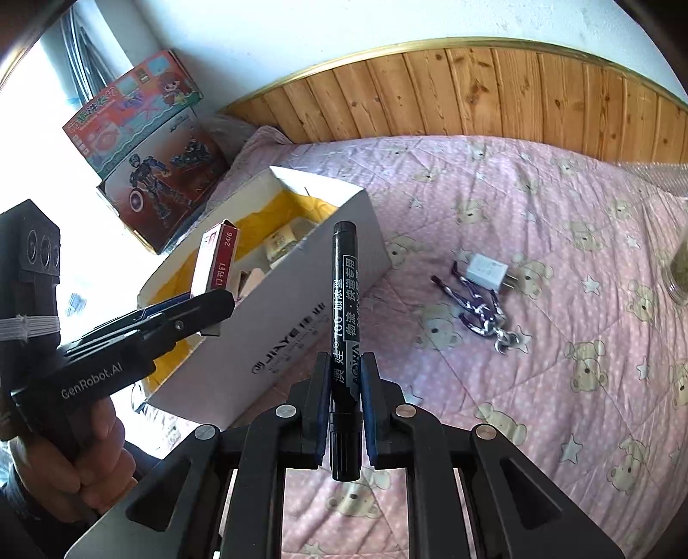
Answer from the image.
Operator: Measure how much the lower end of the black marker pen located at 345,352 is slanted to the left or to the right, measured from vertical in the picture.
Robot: 0°.
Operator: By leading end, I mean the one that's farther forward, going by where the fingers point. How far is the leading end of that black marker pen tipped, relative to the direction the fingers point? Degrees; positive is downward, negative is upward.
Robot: -51
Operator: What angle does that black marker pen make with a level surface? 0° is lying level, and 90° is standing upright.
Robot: 12°.
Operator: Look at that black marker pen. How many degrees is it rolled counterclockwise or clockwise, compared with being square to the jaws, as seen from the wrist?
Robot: 0°.
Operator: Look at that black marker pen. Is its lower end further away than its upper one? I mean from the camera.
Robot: No.
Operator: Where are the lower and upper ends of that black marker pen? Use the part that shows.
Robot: 344,481 and 345,221
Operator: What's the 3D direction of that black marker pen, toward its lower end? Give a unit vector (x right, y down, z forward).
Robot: (0.00, 0.90, -0.44)
